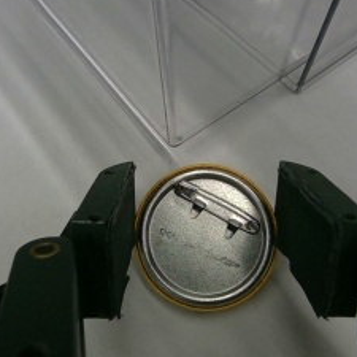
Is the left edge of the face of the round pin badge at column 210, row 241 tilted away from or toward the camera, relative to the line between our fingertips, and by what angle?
away by 4 degrees
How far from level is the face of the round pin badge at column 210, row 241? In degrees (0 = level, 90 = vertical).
6 degrees
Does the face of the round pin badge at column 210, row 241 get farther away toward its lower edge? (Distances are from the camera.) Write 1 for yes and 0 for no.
0
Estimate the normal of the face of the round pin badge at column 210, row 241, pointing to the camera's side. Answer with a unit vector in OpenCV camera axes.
[-0.06, -0.35, -0.94]
